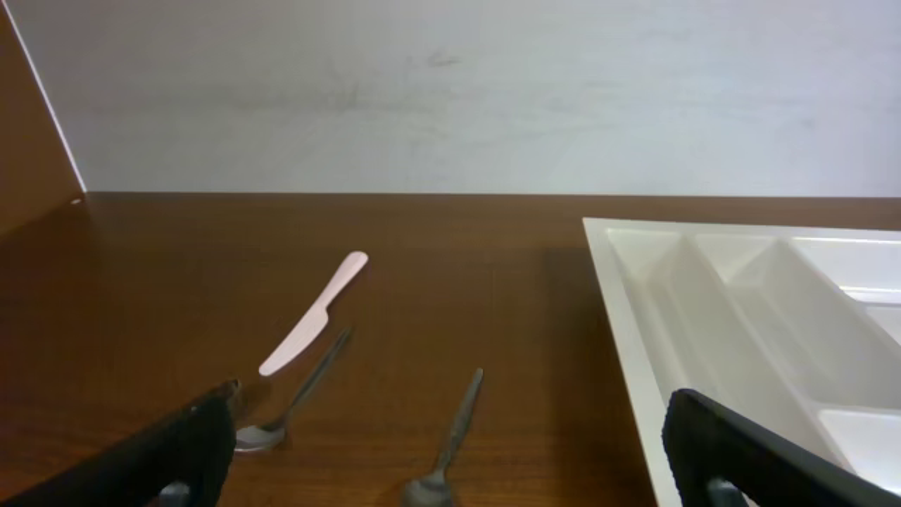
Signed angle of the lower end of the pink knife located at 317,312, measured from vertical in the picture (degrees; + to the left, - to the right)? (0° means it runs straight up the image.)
36

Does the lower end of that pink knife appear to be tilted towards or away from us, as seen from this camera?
Towards

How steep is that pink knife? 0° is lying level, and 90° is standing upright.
2 degrees

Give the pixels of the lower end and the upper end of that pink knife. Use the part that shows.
269,379 and 361,251

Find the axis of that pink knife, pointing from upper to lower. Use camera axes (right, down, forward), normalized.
(-0.22, 0.52, -0.82)

